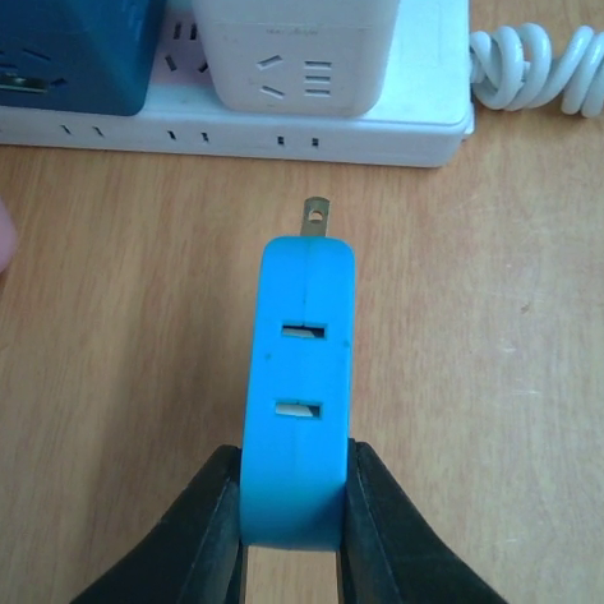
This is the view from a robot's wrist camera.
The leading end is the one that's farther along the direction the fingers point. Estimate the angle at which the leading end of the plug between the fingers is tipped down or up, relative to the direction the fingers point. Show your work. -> Ends: upper (316, 198); lower (288, 549)
Axis, lower to upper (right, down, forward): x=0.08, y=-0.96, z=0.28
Fingers: x=-0.01, y=-0.45, z=0.89
Result: up by 47°
